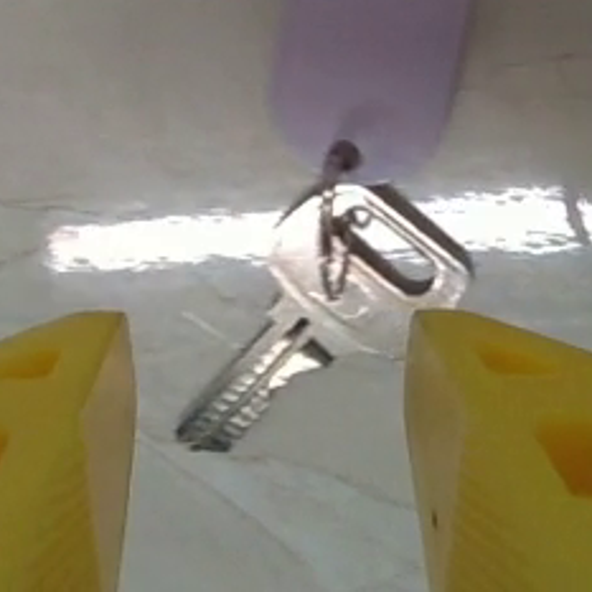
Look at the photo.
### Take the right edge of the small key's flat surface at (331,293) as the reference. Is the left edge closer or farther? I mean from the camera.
farther

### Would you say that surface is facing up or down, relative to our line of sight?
down

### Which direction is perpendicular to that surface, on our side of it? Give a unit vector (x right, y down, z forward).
[-0.27, 0.50, -0.82]

